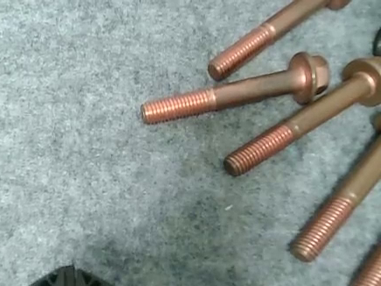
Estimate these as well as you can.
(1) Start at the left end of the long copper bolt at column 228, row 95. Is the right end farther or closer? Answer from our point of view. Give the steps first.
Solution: Ends: right column 328, row 72; left column 141, row 115
Axis, left to right (right, down, forward): (0.96, -0.20, 0.18)
Result: farther
